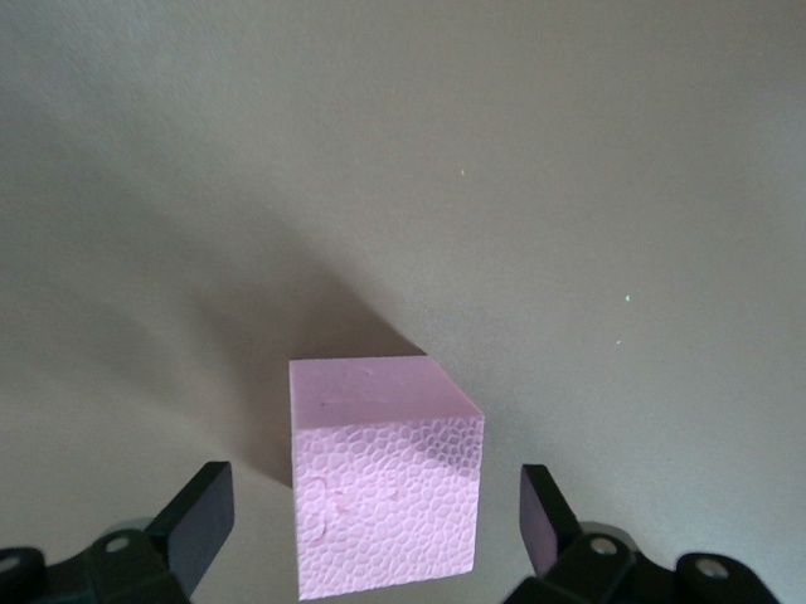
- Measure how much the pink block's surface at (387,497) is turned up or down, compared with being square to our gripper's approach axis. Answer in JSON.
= {"direction": "down", "degrees": 8}
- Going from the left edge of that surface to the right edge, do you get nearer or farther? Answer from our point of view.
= farther
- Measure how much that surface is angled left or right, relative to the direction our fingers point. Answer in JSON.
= {"direction": "right", "degrees": 15}
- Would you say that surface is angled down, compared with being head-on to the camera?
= yes
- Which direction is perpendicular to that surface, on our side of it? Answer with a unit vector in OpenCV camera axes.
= (0.25, 0.20, -0.95)
